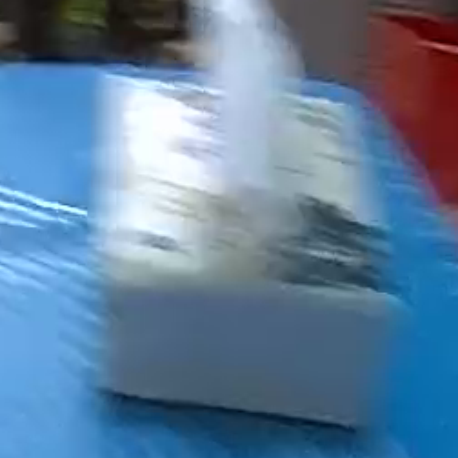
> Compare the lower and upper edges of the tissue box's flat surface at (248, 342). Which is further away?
Lower
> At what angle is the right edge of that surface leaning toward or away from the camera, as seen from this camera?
3° away
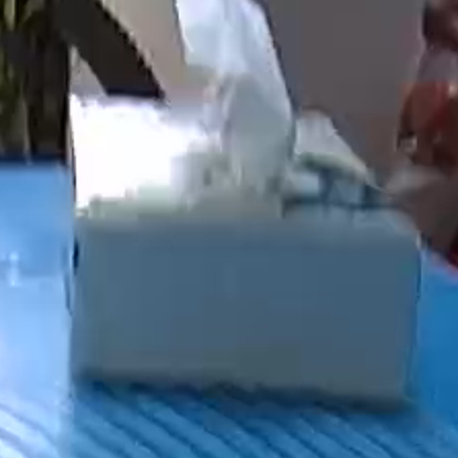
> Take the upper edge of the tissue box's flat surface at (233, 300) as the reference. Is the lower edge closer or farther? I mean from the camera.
Farther
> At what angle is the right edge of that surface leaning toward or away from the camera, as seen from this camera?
6° away
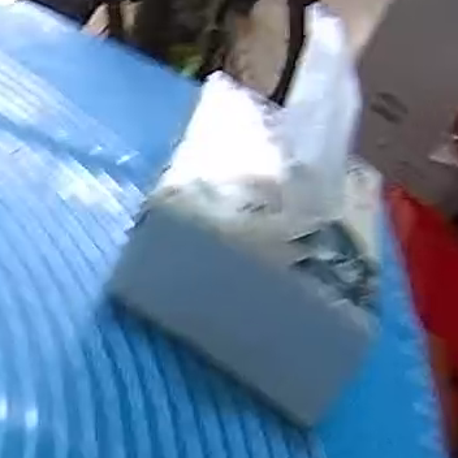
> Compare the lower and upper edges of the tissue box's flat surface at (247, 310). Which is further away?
Lower
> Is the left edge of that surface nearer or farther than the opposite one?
Farther
